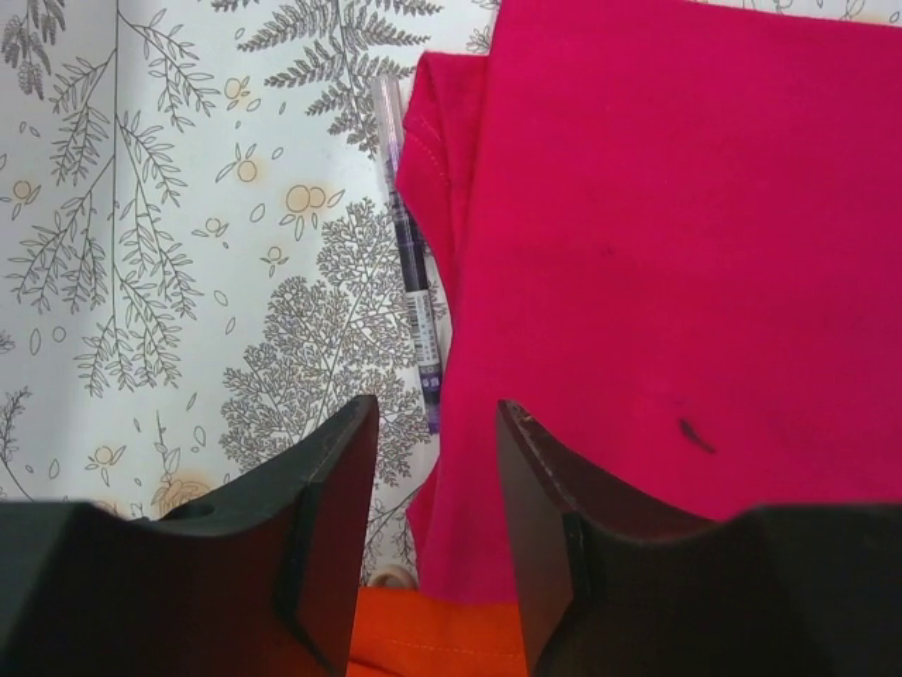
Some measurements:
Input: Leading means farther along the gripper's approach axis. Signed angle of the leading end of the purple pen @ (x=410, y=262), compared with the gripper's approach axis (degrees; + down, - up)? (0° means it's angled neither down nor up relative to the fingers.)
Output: -41
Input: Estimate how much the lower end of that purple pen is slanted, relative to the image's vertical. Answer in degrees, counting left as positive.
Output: -11
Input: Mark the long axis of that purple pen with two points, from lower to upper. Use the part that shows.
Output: (x=442, y=432) and (x=376, y=77)
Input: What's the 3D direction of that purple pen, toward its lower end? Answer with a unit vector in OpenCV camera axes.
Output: x=0.18, y=0.98, z=0.01
